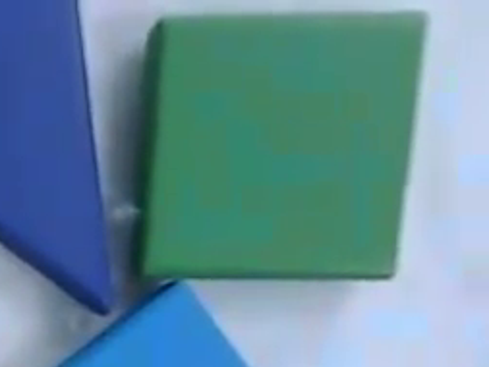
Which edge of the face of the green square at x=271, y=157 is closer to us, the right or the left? Left.
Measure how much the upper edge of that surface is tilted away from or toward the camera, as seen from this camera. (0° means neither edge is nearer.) Away by 7°.
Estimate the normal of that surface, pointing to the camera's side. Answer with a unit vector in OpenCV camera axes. (0.28, -0.10, -0.95)
